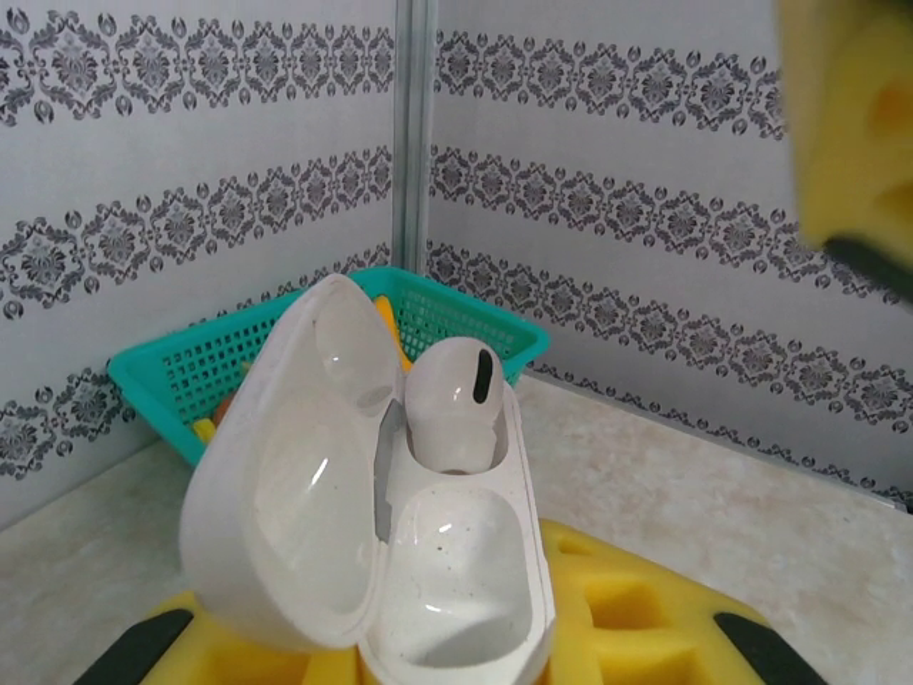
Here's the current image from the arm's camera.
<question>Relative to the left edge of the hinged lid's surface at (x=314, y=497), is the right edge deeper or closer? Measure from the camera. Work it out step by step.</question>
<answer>Normal (right, down, forward): x=0.83, y=-0.45, z=-0.32
Result: Deeper.</answer>
